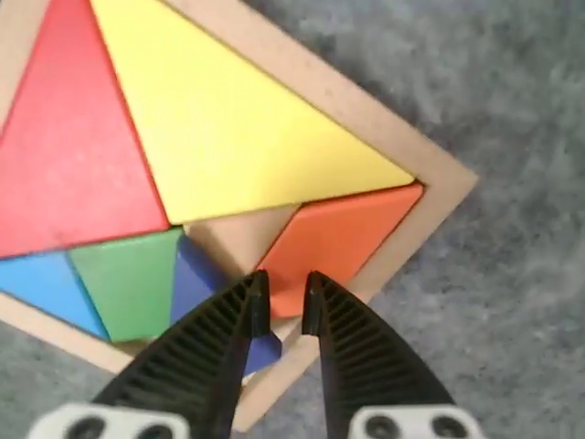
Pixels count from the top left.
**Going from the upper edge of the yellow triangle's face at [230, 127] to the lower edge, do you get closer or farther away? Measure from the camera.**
farther away

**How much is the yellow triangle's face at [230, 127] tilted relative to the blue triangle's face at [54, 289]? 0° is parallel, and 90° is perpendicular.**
2 degrees

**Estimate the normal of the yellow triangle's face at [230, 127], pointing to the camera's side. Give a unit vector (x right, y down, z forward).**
[-0.03, 0.41, -0.91]

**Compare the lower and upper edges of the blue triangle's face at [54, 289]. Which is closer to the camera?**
upper

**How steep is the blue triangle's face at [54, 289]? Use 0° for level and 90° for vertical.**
2 degrees

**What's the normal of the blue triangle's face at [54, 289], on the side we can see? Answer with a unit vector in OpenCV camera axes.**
[0.00, 0.42, -0.91]

